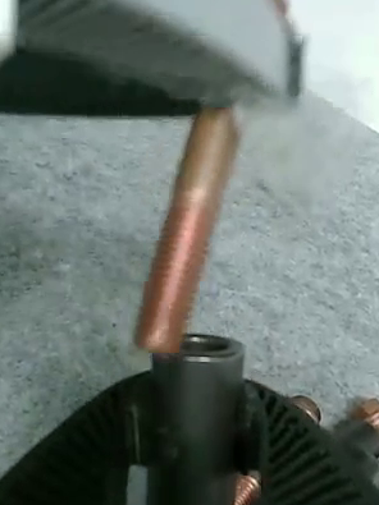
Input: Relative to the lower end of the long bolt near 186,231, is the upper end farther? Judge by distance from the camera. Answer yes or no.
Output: Yes
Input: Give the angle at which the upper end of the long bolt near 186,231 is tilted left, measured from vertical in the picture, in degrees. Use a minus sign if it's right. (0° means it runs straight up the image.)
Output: -15
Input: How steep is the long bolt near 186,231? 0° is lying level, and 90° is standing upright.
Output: 46 deg
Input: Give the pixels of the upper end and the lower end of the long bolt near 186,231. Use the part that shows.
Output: 220,106 and 154,352
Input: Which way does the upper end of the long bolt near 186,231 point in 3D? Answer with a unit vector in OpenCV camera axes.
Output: x=0.26, y=-0.96, z=0.12
